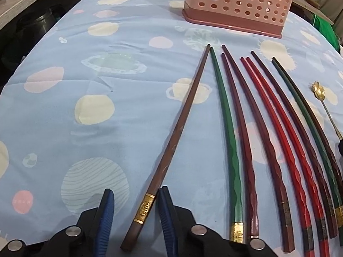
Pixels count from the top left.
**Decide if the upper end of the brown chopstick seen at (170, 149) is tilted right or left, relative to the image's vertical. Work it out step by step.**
Ends: upper (208, 44); lower (124, 252)
Result: Right.

